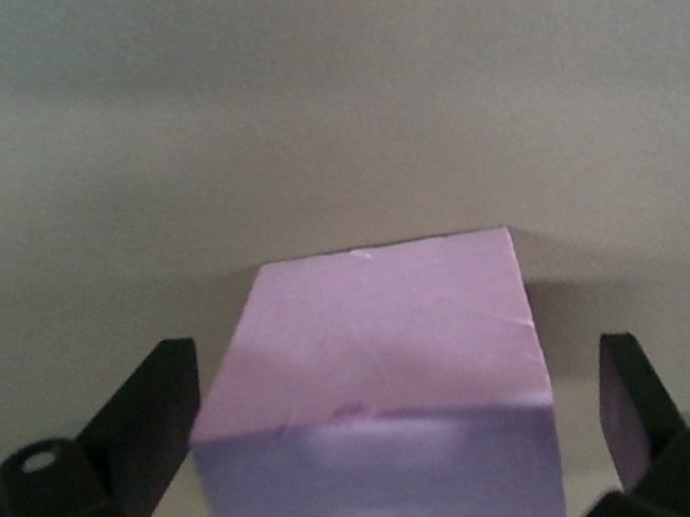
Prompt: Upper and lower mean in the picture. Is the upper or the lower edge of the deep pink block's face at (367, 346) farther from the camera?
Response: upper

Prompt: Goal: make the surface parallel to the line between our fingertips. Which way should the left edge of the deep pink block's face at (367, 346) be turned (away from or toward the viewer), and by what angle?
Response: turn it toward the viewer by 8 degrees

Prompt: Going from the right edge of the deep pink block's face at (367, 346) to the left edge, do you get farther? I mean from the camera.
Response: yep

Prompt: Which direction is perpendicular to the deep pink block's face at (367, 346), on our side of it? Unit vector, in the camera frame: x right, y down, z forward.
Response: (-0.20, -0.86, -0.47)

